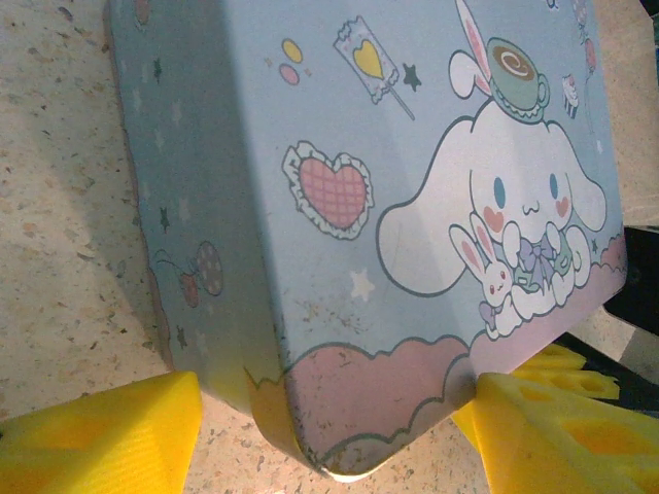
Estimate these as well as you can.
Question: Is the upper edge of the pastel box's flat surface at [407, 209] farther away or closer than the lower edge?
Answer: Farther away.

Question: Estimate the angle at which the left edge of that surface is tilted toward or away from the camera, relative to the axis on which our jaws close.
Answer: 38 degrees toward.

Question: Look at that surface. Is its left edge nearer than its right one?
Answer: Yes.

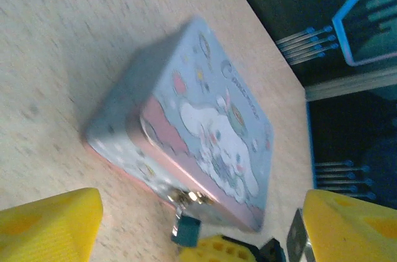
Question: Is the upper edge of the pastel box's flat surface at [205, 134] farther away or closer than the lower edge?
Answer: Farther away.

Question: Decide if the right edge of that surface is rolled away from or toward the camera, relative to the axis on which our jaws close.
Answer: Away.

